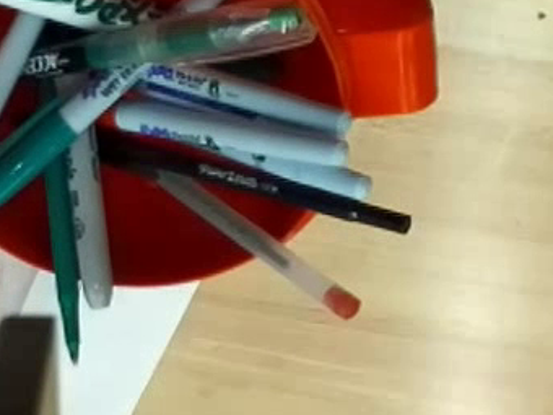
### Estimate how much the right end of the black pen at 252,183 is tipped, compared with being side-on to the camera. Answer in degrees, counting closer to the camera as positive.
29

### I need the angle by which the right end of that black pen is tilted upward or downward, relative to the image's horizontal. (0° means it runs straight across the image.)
Down by 14°

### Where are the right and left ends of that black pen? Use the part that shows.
411,223 and 96,144

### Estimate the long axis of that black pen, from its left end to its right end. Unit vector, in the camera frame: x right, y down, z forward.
[0.86, 0.22, -0.46]

